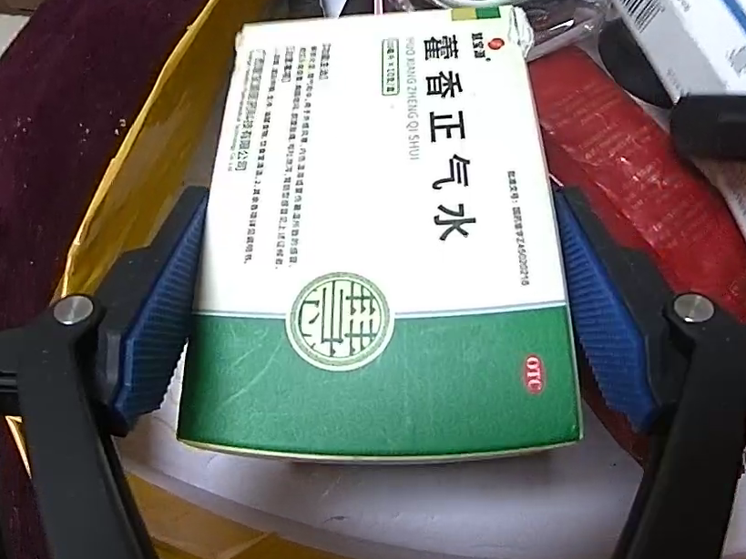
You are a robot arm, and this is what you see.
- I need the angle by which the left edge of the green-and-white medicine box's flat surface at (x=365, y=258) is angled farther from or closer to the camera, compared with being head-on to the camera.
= 8 deg farther.
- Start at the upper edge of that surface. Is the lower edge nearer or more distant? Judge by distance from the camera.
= Nearer.
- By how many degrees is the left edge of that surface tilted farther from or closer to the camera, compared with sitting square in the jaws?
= 6 deg farther.
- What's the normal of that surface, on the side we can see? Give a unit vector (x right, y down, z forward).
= x=-0.11, y=-0.29, z=-0.95
